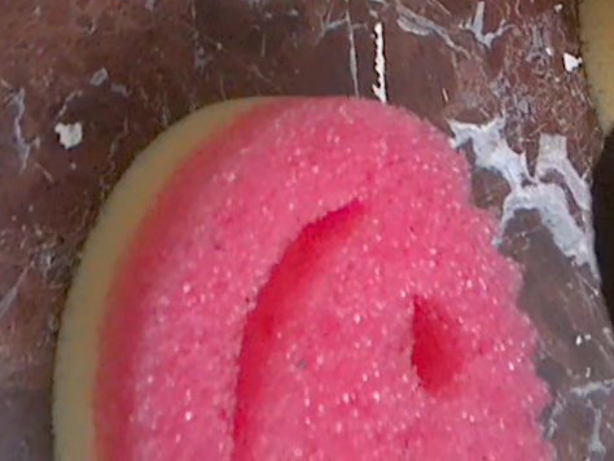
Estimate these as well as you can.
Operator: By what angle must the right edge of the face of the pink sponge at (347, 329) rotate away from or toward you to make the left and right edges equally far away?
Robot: turn it 40° toward me
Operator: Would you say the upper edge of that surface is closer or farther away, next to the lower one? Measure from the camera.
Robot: closer
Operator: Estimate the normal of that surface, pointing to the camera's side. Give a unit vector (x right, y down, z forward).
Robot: [0.61, 0.08, -0.79]
